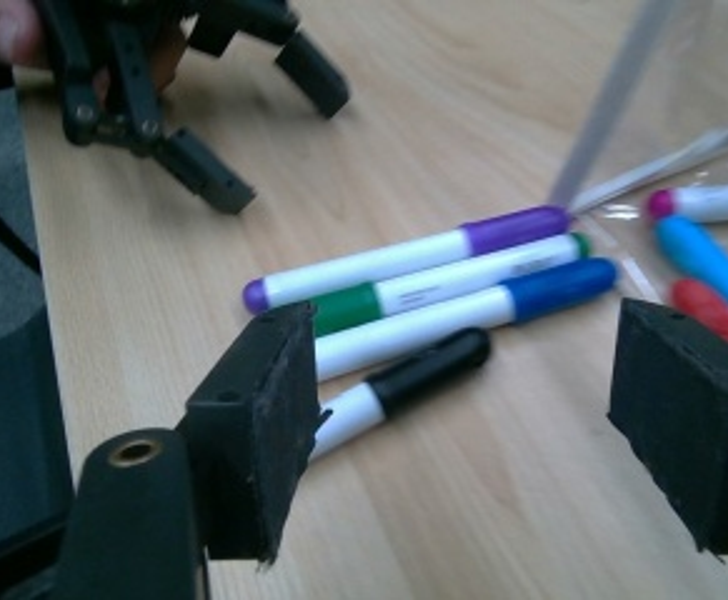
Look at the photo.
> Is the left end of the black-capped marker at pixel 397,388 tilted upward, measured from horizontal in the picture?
No
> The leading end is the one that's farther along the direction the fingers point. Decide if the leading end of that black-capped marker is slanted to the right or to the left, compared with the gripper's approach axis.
To the right
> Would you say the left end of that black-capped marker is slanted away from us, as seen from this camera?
No
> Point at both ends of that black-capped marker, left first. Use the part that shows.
302,442 and 489,336
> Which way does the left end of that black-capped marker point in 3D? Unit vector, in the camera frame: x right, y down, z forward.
x=-0.87, y=0.44, z=-0.19
